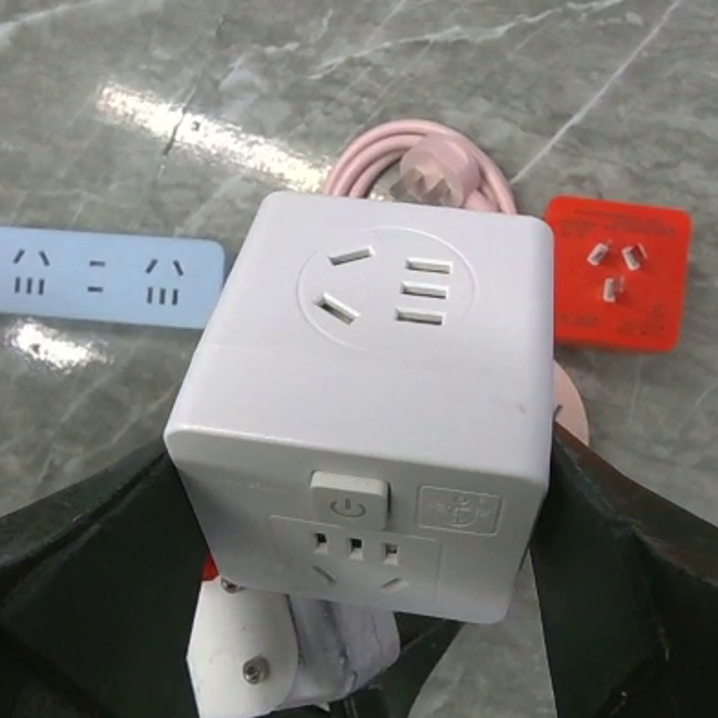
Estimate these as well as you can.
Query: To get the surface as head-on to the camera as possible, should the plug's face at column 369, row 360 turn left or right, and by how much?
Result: Turn it 2 deg right
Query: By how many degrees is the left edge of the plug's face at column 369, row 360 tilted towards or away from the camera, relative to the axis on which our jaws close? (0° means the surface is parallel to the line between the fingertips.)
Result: 0 deg
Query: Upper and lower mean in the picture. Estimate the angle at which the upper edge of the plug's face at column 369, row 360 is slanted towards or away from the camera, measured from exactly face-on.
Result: 39 deg away
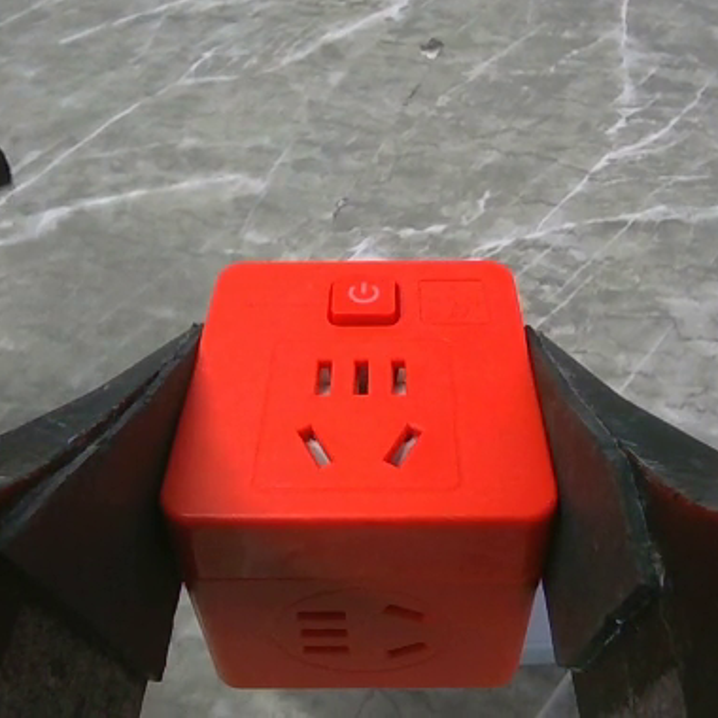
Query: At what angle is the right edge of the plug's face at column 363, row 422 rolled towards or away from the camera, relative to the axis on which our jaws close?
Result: 0 deg
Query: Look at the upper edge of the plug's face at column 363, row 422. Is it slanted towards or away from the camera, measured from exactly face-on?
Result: Away
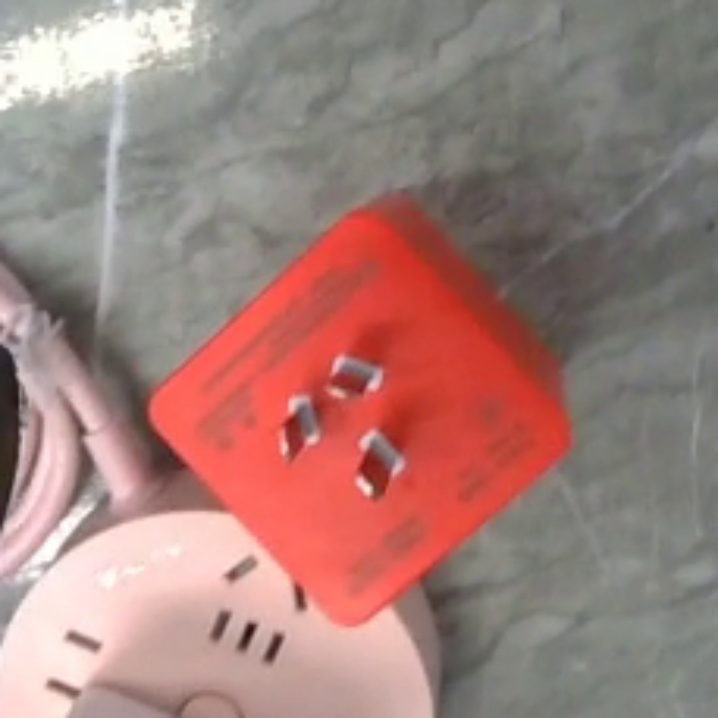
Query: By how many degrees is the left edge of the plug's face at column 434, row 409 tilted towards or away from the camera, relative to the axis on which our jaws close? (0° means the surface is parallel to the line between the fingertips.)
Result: 5 deg away
